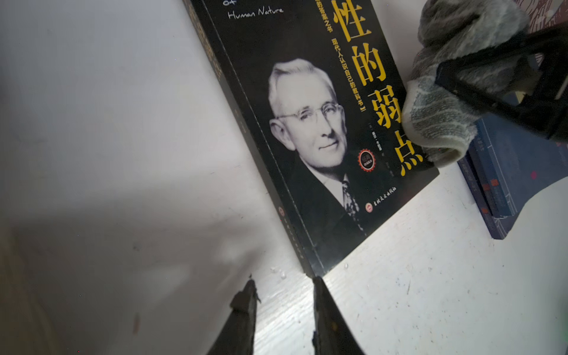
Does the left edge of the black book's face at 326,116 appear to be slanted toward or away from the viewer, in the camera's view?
Toward
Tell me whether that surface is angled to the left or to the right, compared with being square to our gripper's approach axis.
Right
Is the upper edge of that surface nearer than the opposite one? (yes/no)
No
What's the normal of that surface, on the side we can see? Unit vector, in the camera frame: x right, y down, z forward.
x=0.40, y=-0.13, z=-0.91
